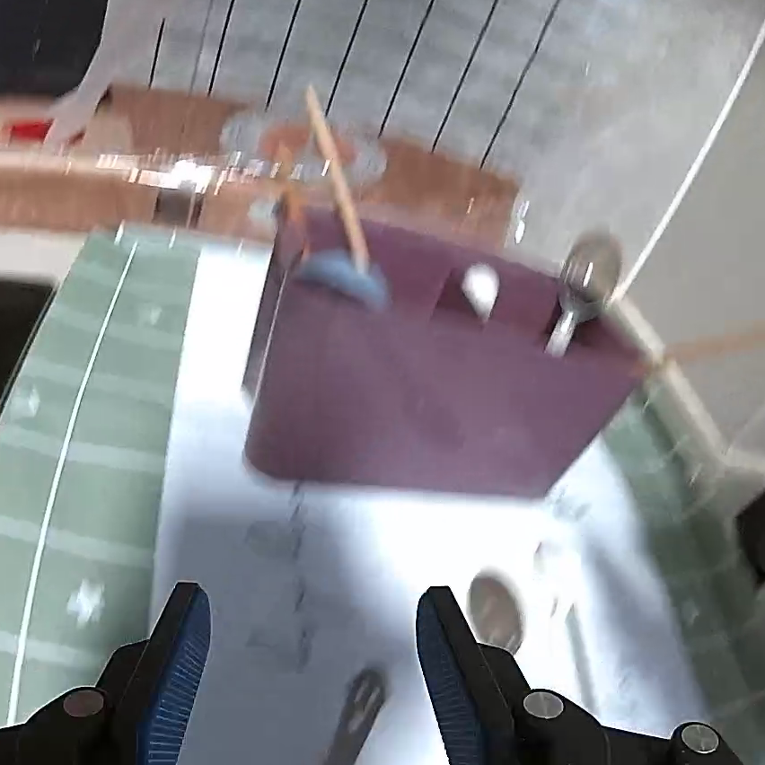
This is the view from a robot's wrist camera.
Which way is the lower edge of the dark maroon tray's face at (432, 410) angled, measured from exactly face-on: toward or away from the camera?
Away from the camera.
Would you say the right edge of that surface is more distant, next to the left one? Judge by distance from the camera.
Yes.
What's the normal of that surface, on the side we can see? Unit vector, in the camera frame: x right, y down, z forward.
x=0.19, y=0.67, z=-0.72
